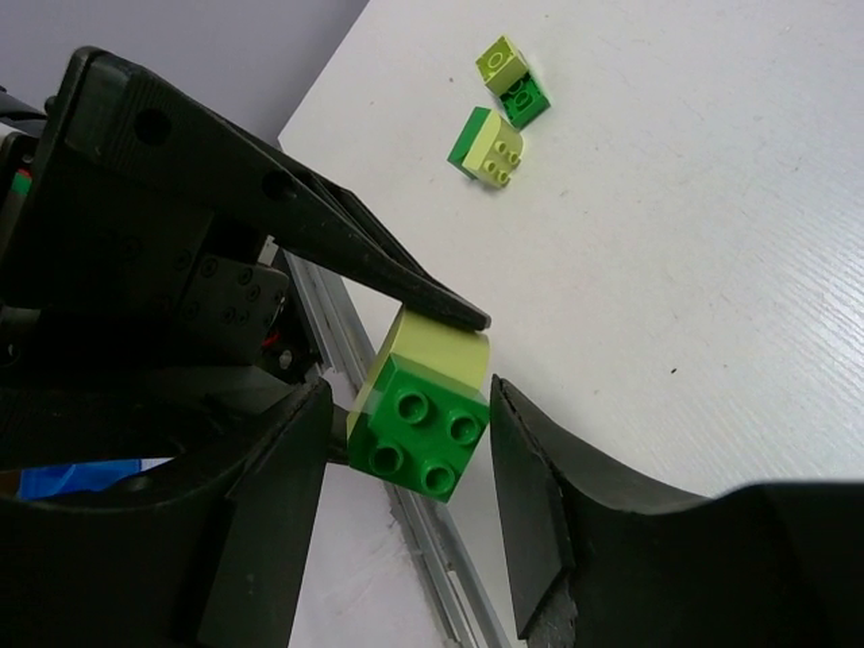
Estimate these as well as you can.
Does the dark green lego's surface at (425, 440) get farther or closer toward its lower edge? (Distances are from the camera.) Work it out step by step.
Normal (right, down, forward): x=0.10, y=0.16, z=-0.98
Result: farther
